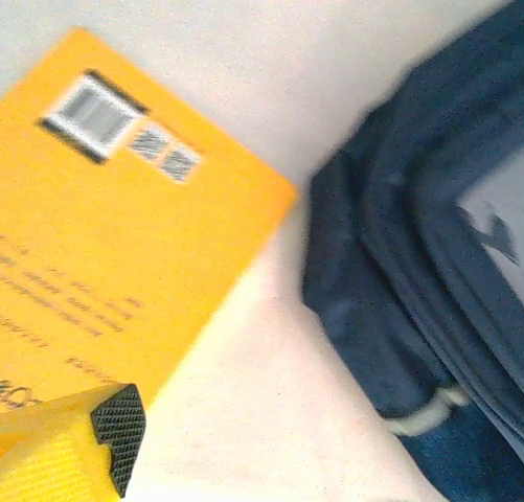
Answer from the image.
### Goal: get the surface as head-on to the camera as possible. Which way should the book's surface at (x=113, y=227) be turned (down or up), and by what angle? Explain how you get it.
Normal (right, down, forward): x=0.16, y=-0.07, z=-0.99
Result: turn it 7 deg down

